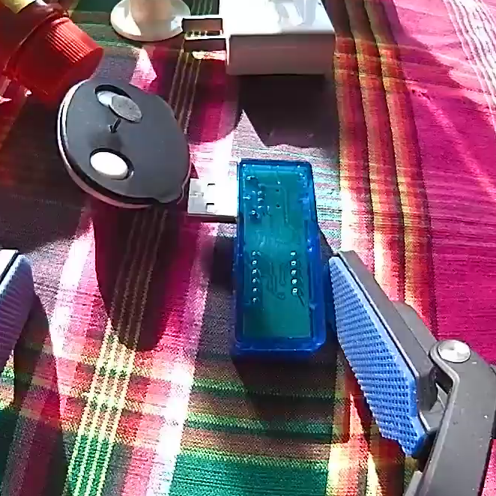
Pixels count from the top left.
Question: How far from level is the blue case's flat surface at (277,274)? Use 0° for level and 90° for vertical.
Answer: 3 deg

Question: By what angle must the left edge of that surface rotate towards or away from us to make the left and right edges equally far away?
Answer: turn it 9 deg away from us

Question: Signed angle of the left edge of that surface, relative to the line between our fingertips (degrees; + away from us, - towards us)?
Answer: 3

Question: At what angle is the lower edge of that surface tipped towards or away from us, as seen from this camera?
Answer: 20 deg towards

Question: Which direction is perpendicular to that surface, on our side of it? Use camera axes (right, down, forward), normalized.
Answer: x=0.09, y=-0.40, z=-0.91

